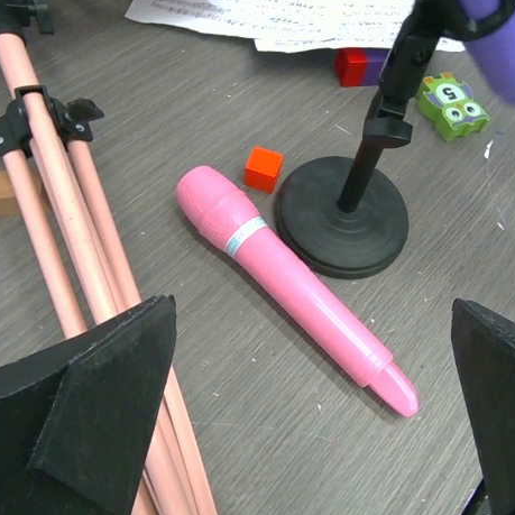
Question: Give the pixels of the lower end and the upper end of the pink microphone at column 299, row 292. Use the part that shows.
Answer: column 414, row 413 and column 186, row 174

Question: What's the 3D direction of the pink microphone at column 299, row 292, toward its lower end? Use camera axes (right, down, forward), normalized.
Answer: x=0.67, y=0.71, z=-0.22

